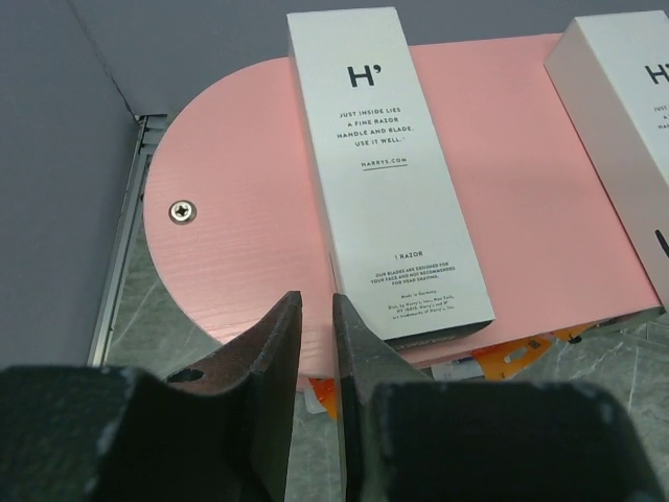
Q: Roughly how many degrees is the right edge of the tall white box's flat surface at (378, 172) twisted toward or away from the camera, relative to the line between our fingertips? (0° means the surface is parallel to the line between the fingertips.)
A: 6 degrees away from the camera.
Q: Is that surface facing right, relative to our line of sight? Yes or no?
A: Yes.
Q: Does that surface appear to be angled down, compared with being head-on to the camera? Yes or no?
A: No.
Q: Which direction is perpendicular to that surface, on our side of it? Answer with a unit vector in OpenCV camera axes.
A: (0.11, -0.34, -0.94)
